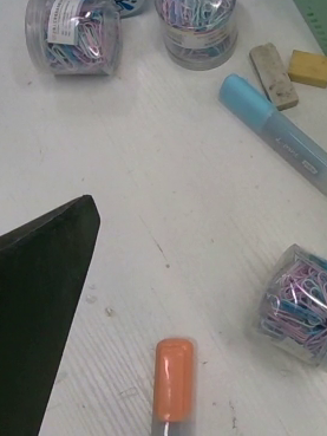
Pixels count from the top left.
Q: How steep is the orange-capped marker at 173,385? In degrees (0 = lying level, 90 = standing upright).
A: 1°
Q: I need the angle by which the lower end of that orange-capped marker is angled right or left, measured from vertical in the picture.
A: 3° left
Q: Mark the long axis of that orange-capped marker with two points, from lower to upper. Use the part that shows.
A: 171,435 and 175,338
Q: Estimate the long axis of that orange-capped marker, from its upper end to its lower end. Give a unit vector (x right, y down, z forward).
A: [-0.05, 0.97, -0.22]
